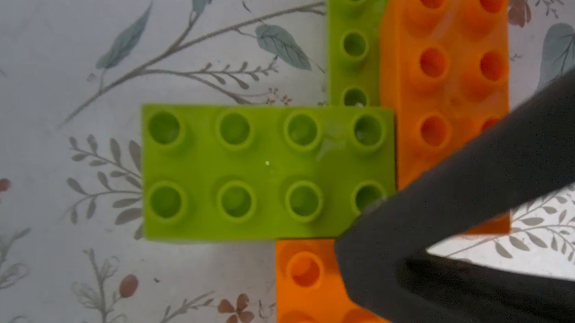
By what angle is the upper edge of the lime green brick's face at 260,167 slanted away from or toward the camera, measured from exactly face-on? 17° away
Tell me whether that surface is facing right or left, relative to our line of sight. left
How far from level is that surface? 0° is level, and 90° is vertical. 1°
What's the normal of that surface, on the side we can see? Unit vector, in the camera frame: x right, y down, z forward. x=-0.10, y=-0.31, z=-0.95
